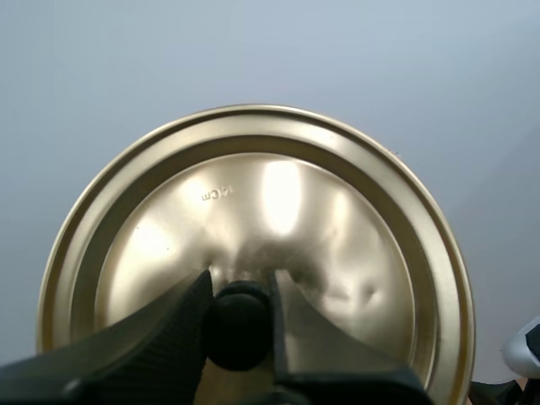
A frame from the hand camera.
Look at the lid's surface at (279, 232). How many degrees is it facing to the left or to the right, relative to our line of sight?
4° to the left
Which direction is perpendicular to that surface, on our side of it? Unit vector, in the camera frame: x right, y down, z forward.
[-0.10, -0.11, -0.99]
